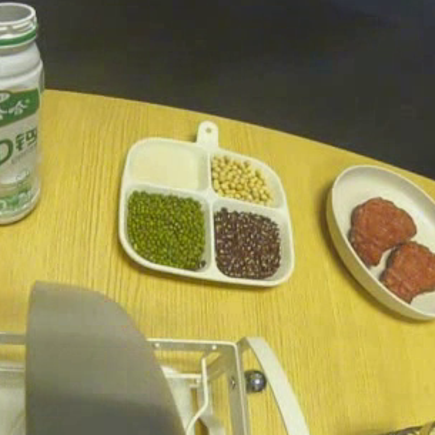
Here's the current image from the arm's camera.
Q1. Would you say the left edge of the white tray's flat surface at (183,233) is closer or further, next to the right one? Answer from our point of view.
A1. Closer

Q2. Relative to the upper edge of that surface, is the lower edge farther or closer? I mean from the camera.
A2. Closer

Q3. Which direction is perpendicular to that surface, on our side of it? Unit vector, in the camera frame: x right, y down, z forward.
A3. (0.38, -0.56, -0.73)

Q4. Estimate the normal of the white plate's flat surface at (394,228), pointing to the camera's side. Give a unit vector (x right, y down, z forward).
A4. (0.33, -0.57, -0.75)

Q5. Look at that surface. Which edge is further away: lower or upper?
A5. Upper

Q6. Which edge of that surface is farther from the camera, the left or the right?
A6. Right

